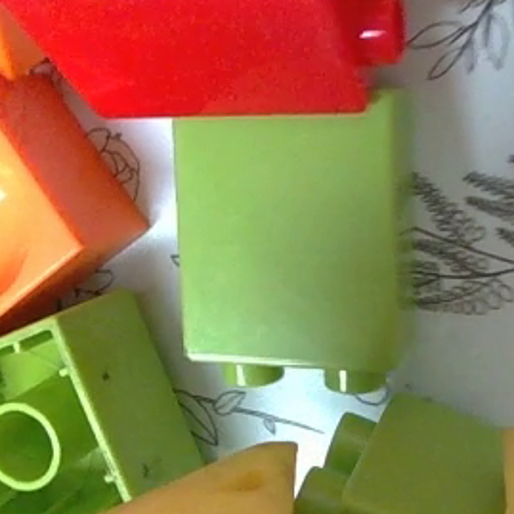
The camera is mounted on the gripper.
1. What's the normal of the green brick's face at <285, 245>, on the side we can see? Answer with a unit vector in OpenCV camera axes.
(-0.38, 0.20, -0.90)
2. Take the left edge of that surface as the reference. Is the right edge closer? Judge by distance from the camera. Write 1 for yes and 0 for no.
1
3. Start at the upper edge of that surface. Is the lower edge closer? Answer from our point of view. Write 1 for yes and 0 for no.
0
